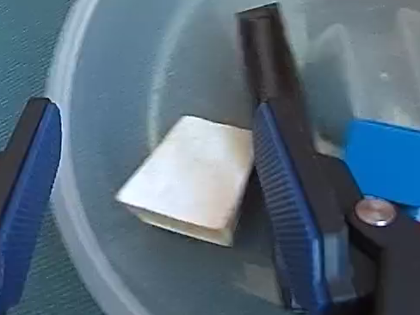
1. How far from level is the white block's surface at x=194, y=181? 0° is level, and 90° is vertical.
24°
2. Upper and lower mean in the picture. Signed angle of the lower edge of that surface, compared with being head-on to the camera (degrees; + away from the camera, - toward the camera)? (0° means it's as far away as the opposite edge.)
-40
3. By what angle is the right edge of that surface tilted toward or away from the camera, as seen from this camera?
5° toward
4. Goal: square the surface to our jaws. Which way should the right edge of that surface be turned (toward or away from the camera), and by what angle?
turn it 6° away from the camera
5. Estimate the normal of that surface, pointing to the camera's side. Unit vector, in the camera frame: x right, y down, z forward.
x=-0.05, y=-0.67, z=-0.74
